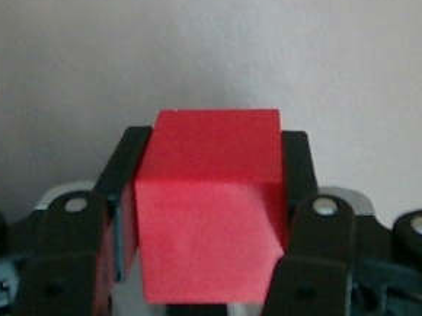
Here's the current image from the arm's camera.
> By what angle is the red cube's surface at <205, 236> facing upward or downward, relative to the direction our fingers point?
down by 5 degrees
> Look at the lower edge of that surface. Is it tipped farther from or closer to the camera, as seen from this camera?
farther
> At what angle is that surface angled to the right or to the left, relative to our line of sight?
left by 5 degrees
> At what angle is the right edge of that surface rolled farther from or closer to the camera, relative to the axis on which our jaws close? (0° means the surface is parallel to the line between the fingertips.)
0 degrees
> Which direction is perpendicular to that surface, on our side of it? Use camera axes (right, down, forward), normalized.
(-0.07, 0.48, -0.88)
